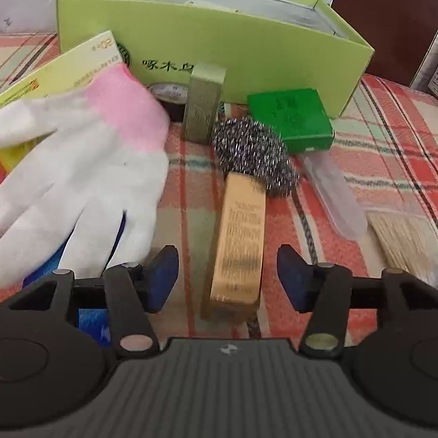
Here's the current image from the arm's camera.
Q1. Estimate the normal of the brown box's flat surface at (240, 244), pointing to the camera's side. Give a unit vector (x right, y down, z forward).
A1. x=0.17, y=-0.57, z=-0.81

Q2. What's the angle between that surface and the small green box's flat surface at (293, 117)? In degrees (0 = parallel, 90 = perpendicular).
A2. 19°

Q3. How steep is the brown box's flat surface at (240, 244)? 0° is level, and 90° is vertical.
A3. 3°

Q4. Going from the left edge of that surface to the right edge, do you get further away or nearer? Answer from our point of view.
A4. further away

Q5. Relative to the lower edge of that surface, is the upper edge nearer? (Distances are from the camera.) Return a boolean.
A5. false

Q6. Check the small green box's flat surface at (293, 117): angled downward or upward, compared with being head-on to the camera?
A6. up

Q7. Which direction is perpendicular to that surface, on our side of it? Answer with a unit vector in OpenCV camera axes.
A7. x=-0.13, y=-0.46, z=-0.88

